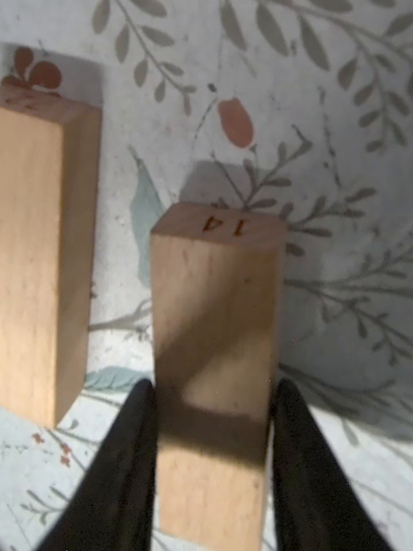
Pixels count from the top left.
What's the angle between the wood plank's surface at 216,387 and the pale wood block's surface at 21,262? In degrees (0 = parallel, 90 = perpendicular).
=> 4 degrees
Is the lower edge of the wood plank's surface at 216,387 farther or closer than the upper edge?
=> Farther
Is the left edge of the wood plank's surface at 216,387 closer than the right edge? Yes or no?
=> No
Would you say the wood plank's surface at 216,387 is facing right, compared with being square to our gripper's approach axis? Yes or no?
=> No
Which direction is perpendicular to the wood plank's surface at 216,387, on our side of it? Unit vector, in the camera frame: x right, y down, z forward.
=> [-0.25, 0.51, -0.82]
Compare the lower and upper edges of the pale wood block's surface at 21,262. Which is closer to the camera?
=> Upper
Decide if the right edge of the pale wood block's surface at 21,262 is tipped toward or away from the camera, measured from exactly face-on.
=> Toward
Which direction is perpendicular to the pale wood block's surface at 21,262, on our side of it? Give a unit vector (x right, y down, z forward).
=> [-0.32, 0.50, -0.80]
